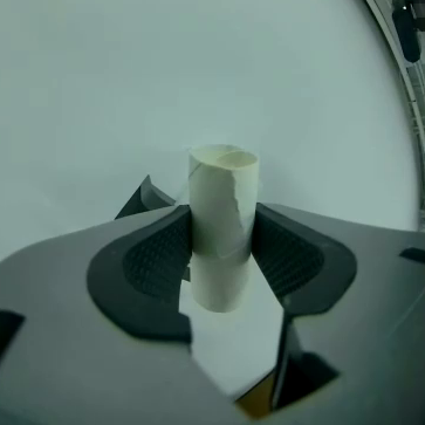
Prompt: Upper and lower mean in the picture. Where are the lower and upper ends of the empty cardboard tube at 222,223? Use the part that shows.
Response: 216,312 and 225,144

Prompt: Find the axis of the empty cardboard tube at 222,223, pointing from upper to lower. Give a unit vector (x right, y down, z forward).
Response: (-0.02, 0.80, 0.60)

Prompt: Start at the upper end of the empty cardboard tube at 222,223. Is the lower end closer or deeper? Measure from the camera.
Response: Deeper.

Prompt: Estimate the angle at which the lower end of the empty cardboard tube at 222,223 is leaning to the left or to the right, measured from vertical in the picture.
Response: To the left by 3 degrees.

